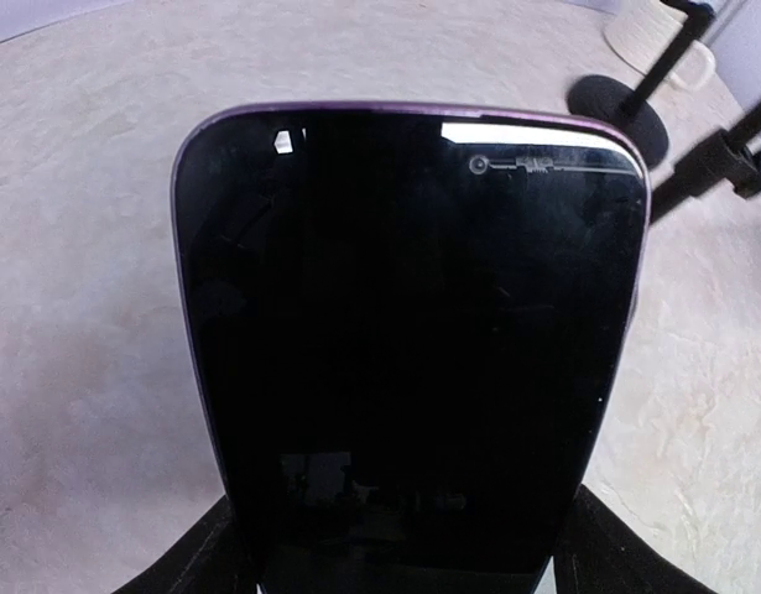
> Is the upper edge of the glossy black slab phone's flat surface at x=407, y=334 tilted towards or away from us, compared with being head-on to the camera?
Towards.
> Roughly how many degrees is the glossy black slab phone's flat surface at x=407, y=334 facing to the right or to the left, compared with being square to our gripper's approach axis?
3 degrees right.
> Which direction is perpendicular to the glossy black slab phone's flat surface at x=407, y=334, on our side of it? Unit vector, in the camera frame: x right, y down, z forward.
(0.01, 0.31, -0.95)
